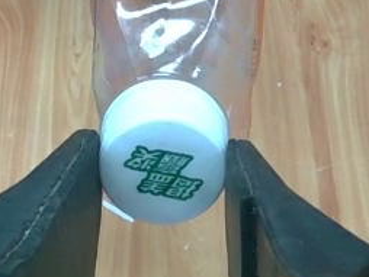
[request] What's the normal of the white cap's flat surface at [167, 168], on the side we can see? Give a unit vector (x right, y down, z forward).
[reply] [-0.01, 0.57, -0.82]
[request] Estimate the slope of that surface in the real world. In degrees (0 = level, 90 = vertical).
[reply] 57°.
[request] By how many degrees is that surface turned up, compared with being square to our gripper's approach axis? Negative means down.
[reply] 21
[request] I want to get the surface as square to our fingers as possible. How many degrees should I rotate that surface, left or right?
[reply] 0°.
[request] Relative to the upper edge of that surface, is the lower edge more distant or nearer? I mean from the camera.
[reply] More distant.
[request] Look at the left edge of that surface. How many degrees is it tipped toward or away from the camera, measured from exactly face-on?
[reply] 2° away.
